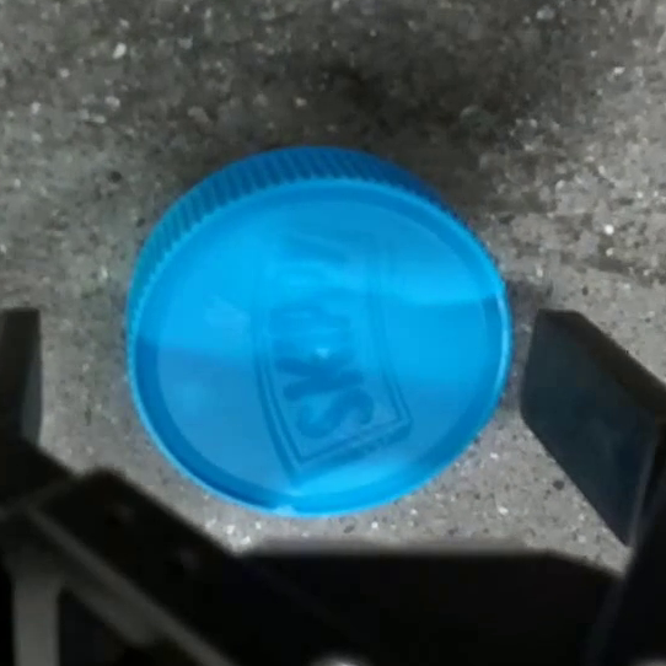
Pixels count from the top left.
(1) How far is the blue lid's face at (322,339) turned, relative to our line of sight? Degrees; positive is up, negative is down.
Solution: -25
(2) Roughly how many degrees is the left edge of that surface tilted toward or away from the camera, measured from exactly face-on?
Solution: toward by 12 deg
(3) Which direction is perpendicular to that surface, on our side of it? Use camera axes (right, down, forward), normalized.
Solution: (0.20, 0.40, -0.89)
